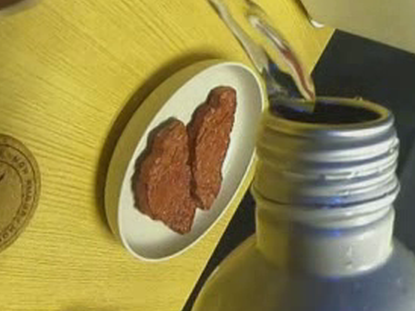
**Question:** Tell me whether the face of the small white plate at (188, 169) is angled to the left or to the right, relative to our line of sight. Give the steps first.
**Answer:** Normal (right, down, forward): [0.82, 0.31, -0.48]
Result: right

